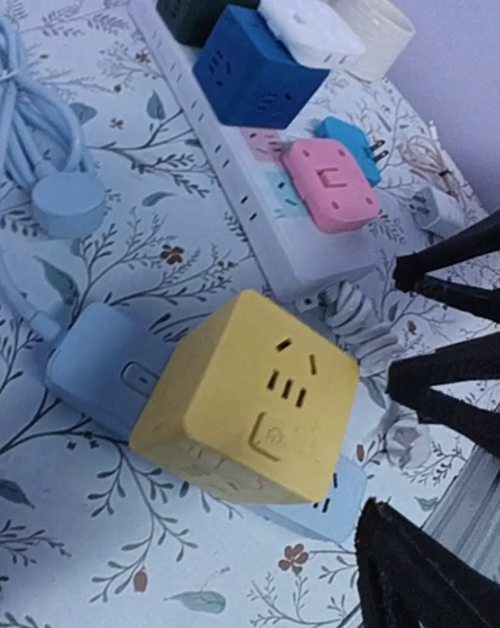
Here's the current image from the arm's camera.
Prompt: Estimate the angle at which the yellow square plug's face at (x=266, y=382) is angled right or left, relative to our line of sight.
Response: 33° right

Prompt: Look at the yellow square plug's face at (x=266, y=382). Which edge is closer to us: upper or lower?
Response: lower

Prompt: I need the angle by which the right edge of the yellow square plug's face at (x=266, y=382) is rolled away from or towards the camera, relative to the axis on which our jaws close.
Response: 22° away

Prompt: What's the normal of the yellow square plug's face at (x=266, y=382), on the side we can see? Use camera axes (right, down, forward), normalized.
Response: (0.50, -0.36, -0.79)

